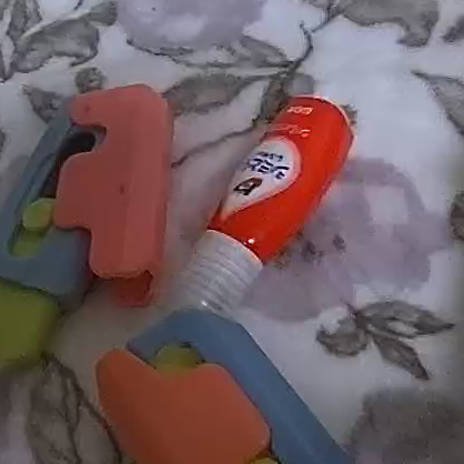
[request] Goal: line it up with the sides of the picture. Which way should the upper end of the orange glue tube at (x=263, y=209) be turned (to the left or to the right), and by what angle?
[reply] Turn it 35° to the left
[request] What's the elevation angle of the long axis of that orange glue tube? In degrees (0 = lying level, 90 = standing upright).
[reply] 6°
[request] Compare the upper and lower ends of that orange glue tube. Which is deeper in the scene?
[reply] The upper end
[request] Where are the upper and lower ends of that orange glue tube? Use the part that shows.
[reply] (x=336, y=105) and (x=192, y=314)
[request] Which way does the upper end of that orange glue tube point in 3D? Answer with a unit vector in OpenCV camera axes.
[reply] (0.55, -0.80, 0.26)
